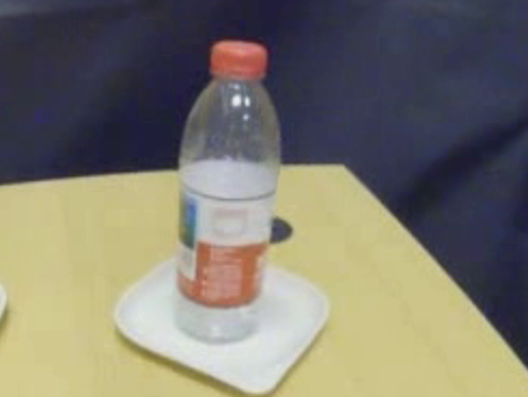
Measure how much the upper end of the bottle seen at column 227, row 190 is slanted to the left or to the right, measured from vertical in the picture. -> 4° right.
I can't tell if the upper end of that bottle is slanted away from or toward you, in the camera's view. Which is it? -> Toward.
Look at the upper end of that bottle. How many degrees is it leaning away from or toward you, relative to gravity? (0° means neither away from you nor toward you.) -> 8° away.
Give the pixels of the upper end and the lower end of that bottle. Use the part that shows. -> column 236, row 41 and column 216, row 342
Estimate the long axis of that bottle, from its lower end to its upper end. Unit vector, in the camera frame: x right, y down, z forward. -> (0.09, -0.95, -0.29)
